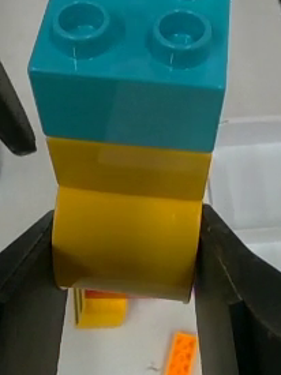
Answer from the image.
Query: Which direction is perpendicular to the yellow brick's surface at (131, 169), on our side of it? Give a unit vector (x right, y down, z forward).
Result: [-0.11, 0.86, -0.50]
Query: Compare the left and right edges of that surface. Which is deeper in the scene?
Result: left
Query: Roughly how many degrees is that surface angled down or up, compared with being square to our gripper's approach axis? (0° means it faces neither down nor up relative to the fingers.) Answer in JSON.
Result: {"direction": "down", "degrees": 6}
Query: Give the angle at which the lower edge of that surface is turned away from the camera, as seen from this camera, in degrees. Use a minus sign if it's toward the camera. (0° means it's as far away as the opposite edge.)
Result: 58
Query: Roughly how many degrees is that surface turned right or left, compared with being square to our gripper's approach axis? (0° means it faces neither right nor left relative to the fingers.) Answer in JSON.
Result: {"direction": "left", "degrees": 6}
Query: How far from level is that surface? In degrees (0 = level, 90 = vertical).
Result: 83°
